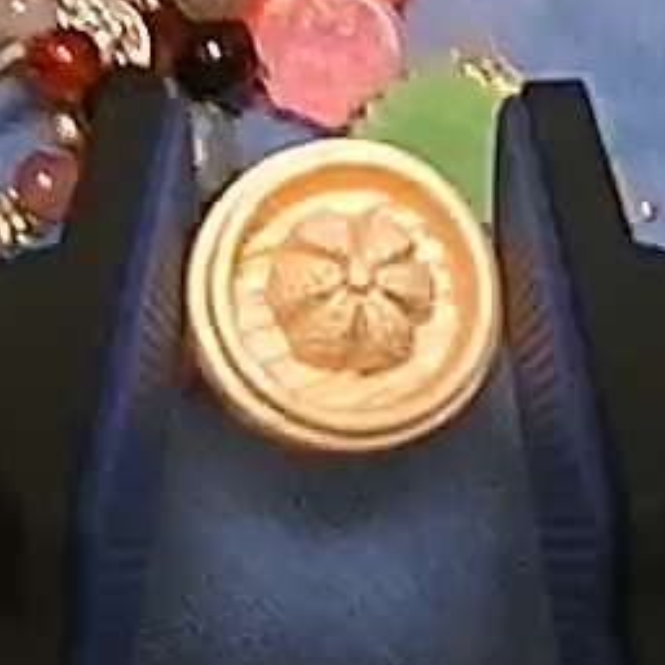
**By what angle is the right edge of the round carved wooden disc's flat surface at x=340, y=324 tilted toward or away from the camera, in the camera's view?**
2 degrees away

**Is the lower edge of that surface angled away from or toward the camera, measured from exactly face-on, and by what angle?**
8 degrees toward

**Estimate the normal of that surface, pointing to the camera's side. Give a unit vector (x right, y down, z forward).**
[0.02, -0.13, -0.99]

